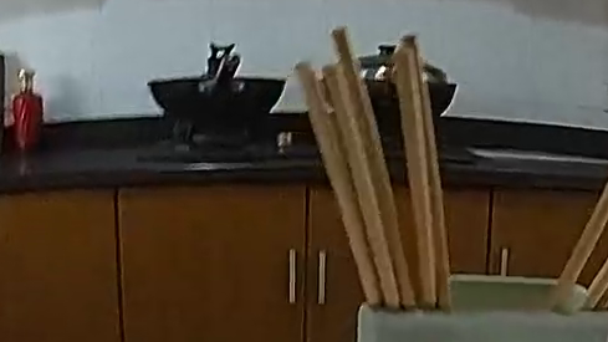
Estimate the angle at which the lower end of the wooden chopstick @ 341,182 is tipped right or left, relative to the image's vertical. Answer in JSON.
{"direction": "right", "degrees": 16}
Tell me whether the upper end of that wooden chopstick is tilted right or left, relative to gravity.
left
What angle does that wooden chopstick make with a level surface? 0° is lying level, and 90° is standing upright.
60°
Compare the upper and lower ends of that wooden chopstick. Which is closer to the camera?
upper
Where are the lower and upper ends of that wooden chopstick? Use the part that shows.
375,303 and 305,61
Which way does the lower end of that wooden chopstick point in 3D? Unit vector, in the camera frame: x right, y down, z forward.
[0.27, 0.85, 0.46]
